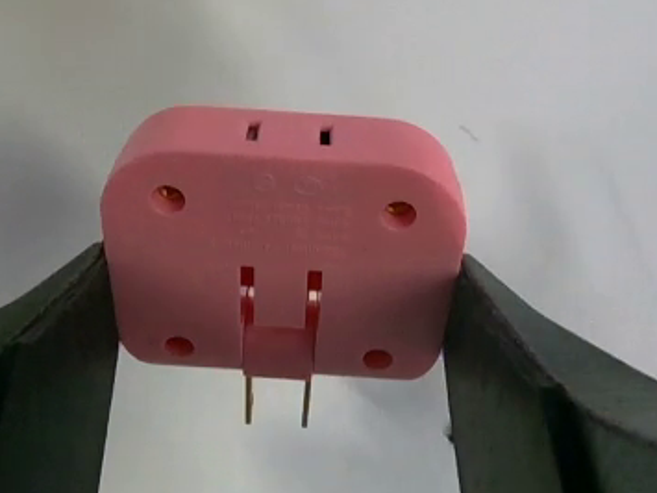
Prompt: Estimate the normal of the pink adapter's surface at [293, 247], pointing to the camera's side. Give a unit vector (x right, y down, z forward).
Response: x=-0.02, y=0.62, z=-0.78

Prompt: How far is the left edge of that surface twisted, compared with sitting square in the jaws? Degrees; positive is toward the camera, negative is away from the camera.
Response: -1

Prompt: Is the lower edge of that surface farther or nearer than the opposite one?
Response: farther

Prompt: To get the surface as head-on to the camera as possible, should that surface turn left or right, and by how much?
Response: turn it right by 4°

